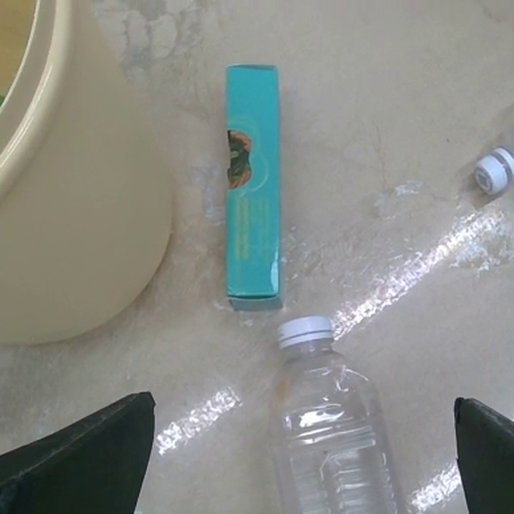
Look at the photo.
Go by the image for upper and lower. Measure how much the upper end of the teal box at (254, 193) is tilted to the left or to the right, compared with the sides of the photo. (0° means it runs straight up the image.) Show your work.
Ends: upper (255, 65); lower (253, 309)
Result: To the right by 1°
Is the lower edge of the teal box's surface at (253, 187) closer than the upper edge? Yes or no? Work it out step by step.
Normal (right, down, forward): x=-0.11, y=-0.27, z=-0.96
Result: Yes
